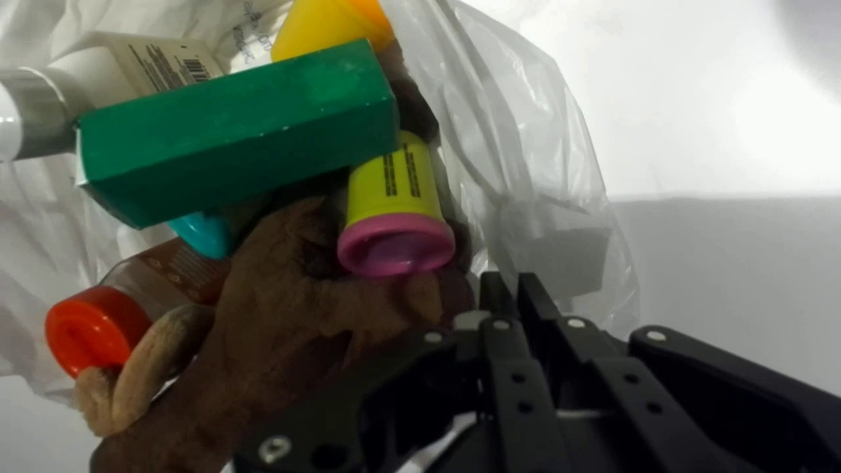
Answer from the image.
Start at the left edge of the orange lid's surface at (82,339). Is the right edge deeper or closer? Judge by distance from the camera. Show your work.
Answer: Normal (right, down, forward): (-0.28, 0.27, -0.92)
Result: closer
